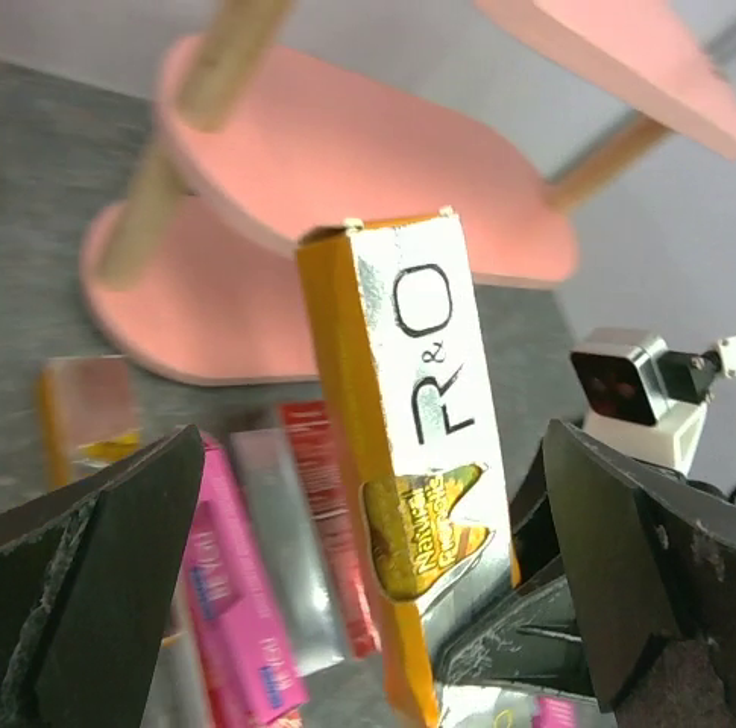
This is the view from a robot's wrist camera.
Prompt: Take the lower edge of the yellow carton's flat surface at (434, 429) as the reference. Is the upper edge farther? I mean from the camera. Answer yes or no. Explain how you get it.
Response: Normal (right, down, forward): [0.46, 0.13, -0.88]
Result: No.

